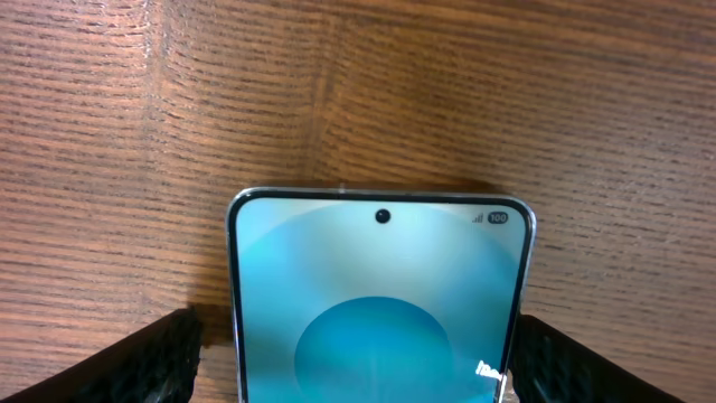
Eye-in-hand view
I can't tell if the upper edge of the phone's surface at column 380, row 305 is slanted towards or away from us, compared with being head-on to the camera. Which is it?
Towards us
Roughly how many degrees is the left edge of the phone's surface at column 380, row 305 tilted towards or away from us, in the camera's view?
Towards us by 5°
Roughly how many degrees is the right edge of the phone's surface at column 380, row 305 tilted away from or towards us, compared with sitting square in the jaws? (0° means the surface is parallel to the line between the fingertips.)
Away from us by 1°
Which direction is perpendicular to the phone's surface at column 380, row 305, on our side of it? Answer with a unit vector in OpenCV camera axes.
[0.01, 0.26, -0.96]
